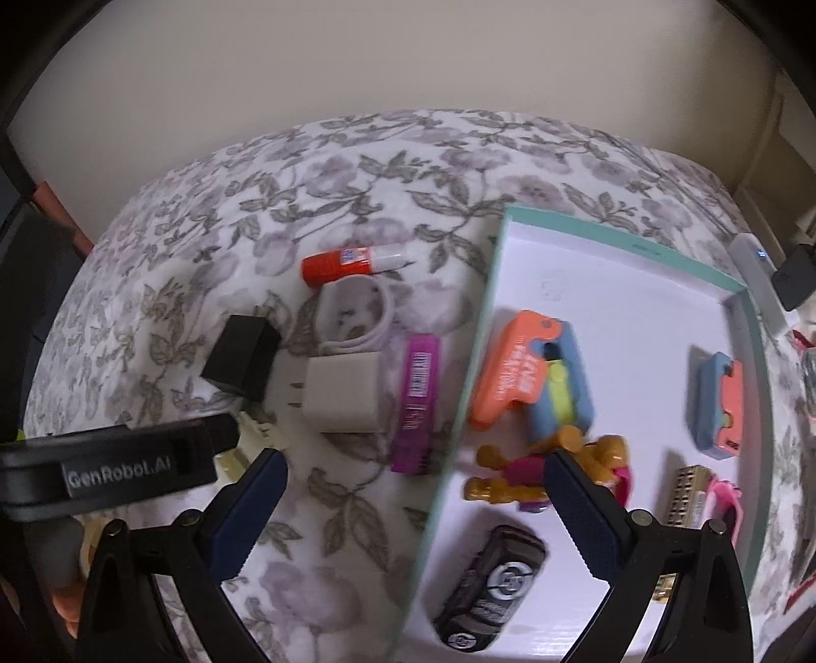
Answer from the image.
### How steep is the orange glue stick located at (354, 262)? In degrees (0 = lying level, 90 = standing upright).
5 deg

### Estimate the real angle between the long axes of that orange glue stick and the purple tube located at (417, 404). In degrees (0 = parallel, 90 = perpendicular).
73 deg

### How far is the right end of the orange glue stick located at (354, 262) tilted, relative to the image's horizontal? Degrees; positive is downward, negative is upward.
-10

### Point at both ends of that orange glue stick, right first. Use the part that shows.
(408, 253) and (300, 273)

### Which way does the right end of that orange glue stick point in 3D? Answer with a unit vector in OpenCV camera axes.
x=0.99, y=-0.15, z=0.02

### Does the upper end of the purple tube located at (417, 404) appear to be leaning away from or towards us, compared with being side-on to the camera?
away

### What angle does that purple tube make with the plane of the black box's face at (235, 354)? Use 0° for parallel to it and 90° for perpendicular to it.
4 deg

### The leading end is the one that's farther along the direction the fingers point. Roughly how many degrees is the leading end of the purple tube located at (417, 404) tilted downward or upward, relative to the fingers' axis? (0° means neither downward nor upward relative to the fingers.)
52 deg up

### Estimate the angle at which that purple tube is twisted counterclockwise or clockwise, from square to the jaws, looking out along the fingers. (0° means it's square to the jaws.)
10 deg CW

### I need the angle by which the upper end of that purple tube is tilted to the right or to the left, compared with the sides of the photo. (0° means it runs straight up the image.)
8 deg right

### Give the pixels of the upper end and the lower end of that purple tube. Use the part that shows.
(426, 333) and (407, 474)

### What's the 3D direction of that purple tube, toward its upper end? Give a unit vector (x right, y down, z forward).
x=0.14, y=-0.87, z=0.46

